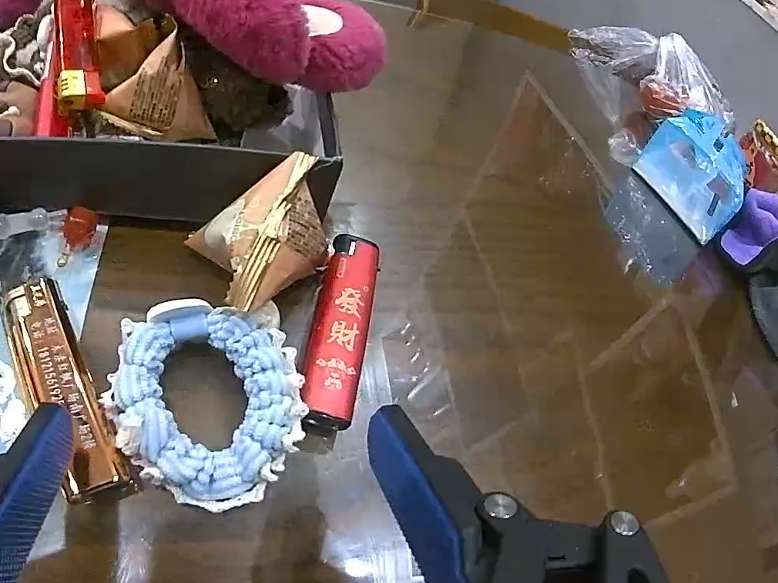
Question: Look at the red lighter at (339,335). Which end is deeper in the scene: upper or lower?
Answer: The upper end.

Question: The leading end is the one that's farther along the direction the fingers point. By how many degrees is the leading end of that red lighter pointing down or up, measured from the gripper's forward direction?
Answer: 38 degrees up.

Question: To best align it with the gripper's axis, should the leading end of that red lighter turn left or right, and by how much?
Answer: Turn it 20 degrees left.

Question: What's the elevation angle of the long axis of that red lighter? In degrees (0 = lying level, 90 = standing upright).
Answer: 0 degrees.

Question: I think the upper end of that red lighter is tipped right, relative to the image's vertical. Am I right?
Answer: Yes.

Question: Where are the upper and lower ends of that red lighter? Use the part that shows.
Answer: (353,234) and (321,435)

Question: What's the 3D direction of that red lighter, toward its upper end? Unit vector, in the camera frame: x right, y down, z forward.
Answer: [0.05, -0.78, 0.62]

